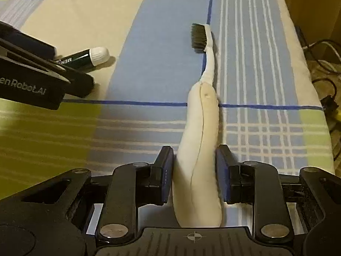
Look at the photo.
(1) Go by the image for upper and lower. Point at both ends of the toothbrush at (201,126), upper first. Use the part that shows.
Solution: (212,24) and (189,227)
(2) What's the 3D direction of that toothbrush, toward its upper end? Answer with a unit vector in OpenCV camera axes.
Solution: x=0.16, y=-0.68, z=0.72
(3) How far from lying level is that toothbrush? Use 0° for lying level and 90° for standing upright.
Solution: 17 deg
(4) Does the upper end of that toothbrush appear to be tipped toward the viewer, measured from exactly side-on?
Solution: Nope
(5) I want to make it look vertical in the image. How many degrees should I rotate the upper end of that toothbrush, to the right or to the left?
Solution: Turn it 6 deg left
